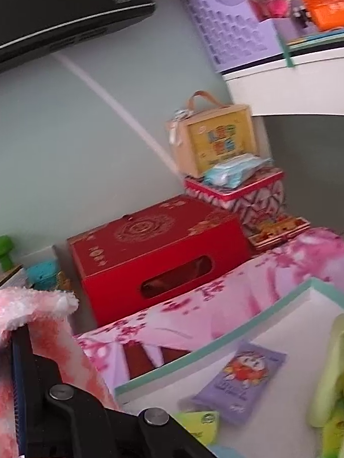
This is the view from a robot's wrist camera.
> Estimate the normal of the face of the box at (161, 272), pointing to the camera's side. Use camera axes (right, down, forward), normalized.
[0.33, -0.10, -0.94]
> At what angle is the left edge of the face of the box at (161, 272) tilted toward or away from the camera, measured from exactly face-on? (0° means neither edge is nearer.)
17° toward the camera
